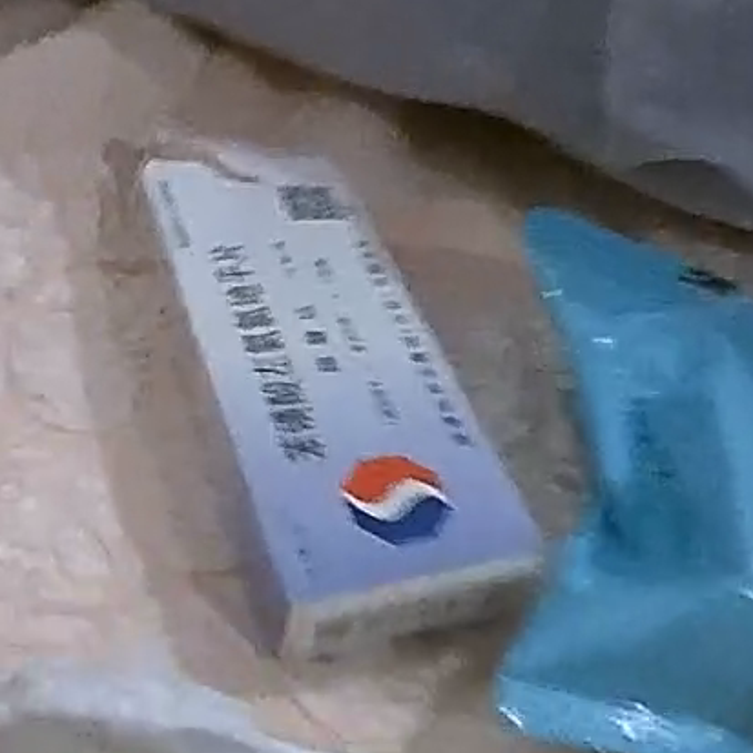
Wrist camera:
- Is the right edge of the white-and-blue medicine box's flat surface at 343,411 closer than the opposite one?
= No.
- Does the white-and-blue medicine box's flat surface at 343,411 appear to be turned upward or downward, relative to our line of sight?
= Up.
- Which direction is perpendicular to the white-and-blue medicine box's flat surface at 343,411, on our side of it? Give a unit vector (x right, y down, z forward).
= (0.22, -0.68, -0.70)
